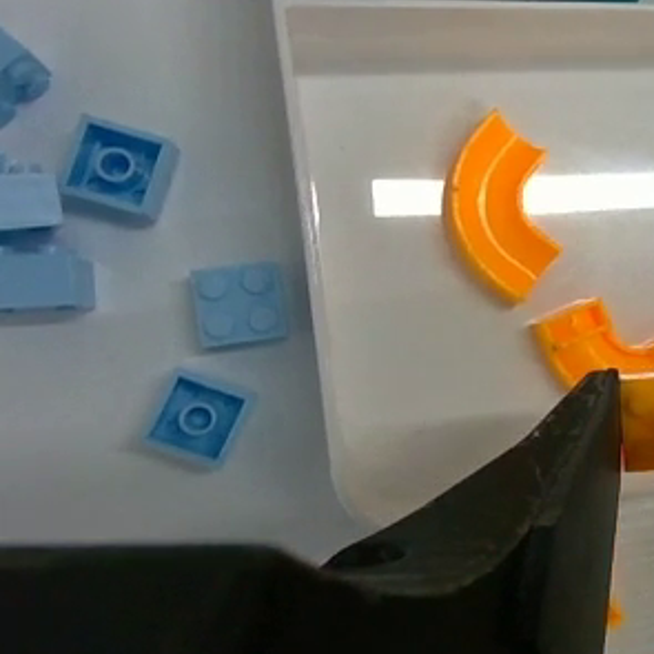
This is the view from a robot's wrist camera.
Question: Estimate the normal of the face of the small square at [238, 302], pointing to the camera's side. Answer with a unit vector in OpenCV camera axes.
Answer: (0.01, -0.01, -1.00)

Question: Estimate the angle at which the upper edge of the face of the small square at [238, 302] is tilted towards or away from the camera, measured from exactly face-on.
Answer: away by 2 deg

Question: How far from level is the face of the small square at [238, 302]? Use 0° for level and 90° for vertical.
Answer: 1 deg

